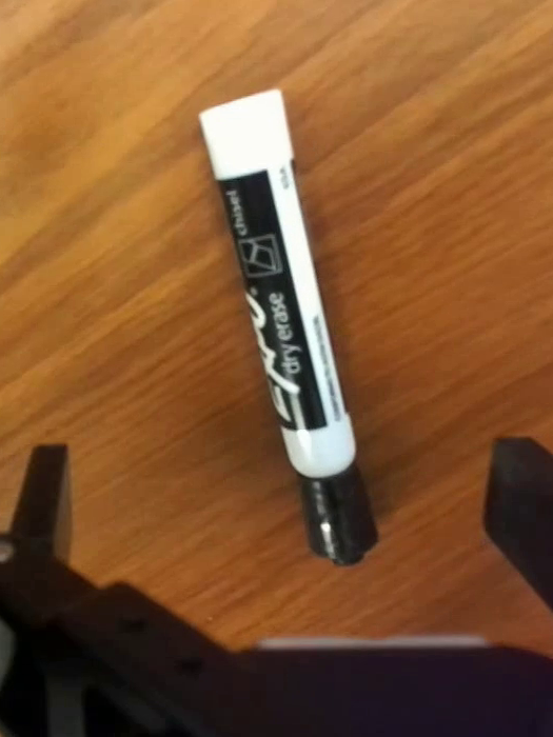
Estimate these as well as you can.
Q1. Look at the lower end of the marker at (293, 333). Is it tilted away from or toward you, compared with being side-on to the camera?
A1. Away from me

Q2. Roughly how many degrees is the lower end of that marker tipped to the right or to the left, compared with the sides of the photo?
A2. To the right by 13 degrees

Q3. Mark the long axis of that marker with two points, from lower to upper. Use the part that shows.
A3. (347, 564) and (238, 100)

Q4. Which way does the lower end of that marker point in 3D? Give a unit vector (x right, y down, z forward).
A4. (0.22, 0.91, 0.35)

